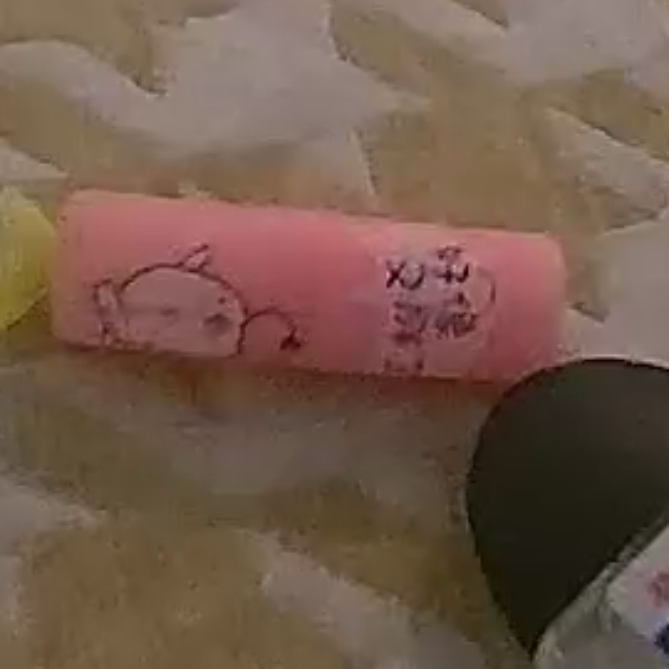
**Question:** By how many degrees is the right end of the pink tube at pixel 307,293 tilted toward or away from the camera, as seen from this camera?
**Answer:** 1° away from the camera

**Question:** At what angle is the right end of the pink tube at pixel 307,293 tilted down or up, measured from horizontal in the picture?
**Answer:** 5° down

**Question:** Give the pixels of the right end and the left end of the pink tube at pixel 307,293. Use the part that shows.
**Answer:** 563,314 and 52,266

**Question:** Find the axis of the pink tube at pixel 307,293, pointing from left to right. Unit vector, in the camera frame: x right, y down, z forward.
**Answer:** [1.00, 0.09, 0.04]

